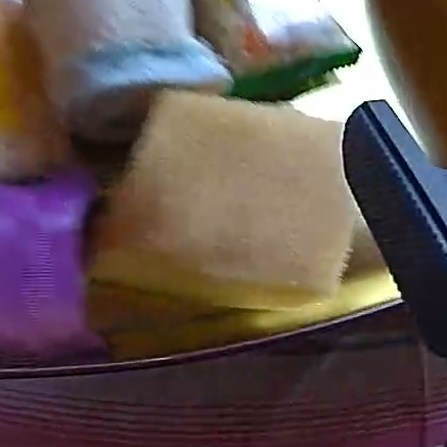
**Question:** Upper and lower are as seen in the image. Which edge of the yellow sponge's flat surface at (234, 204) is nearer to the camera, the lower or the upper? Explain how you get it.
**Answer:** Normal (right, down, forward): x=0.14, y=-0.25, z=-0.96
Result: lower

